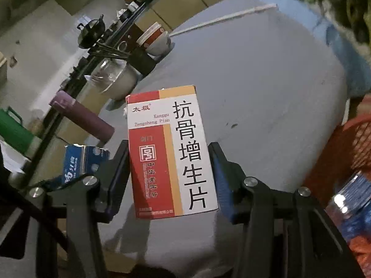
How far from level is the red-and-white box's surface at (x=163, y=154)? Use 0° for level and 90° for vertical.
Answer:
40 deg
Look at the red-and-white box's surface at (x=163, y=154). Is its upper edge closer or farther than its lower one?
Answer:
Farther
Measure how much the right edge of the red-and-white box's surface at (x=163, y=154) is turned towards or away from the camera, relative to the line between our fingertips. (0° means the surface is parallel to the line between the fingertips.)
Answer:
7 deg towards
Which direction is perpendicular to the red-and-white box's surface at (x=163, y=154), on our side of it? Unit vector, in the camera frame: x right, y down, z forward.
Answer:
(-0.03, -0.33, -0.94)
